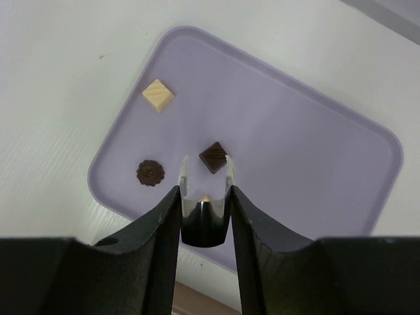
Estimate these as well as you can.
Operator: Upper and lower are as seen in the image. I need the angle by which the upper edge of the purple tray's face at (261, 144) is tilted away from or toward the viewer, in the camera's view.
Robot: 7° away from the viewer
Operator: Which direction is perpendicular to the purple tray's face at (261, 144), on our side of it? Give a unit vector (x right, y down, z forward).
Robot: [0.05, -0.06, -1.00]
